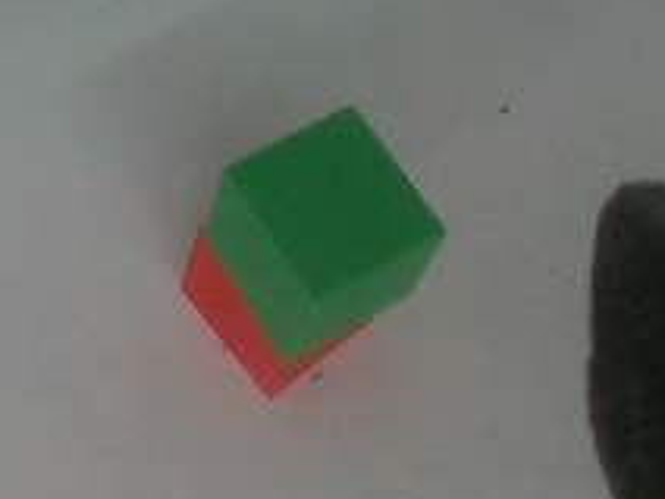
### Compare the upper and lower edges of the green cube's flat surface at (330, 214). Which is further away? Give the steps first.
Normal (right, down, forward): [0.15, -0.34, -0.93]
Result: the upper edge

